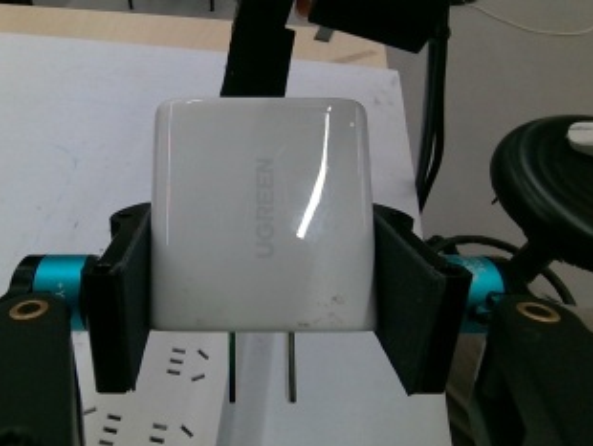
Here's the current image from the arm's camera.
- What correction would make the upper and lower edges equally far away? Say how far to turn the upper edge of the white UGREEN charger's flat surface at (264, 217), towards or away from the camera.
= Turn it towards the camera by 8 deg
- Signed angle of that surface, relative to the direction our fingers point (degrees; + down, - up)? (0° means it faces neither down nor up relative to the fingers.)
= -24
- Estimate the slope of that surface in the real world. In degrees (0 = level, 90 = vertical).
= 31 deg
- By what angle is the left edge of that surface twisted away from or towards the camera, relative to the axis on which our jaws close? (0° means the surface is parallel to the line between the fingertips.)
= Away by 2 deg
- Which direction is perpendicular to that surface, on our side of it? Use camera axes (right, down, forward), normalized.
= [0.14, -0.12, -0.98]
